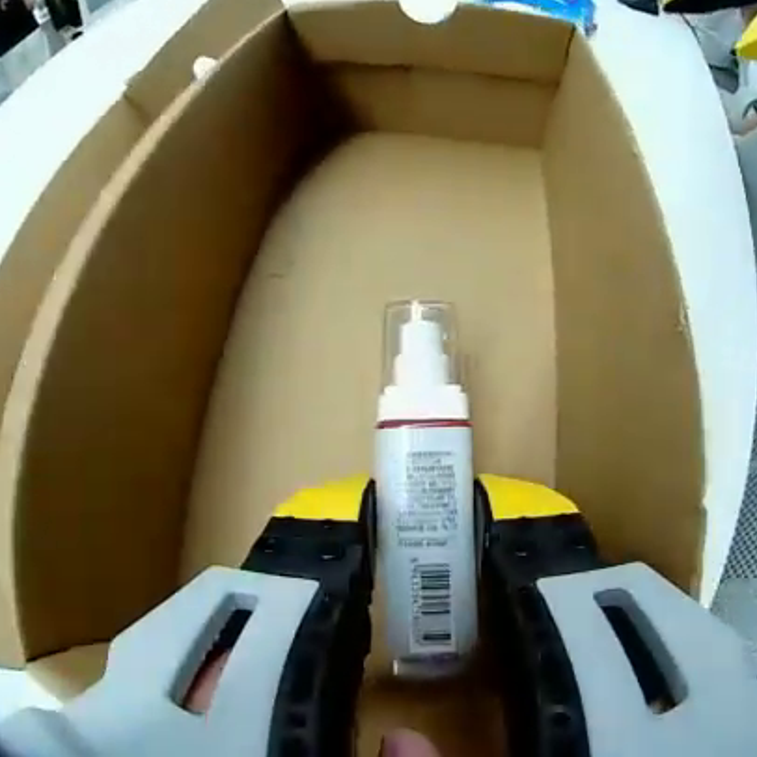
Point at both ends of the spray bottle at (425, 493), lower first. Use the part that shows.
(429, 677) and (422, 302)
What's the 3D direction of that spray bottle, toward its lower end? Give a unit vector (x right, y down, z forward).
x=-0.04, y=0.91, z=-0.40
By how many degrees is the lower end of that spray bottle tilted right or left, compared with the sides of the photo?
1° right
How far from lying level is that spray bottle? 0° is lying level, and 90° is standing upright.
7°
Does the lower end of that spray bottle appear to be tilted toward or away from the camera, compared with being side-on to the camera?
toward
